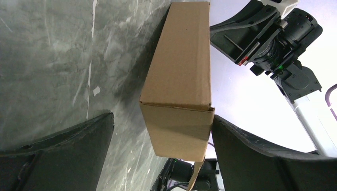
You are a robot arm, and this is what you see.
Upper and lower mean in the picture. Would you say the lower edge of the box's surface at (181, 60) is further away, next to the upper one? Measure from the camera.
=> No.
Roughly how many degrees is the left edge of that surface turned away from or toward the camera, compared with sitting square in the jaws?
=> Away by 3 degrees.
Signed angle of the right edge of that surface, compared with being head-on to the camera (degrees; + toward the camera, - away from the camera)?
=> 0
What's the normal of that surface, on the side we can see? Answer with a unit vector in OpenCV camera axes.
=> x=-0.05, y=-0.67, z=-0.75
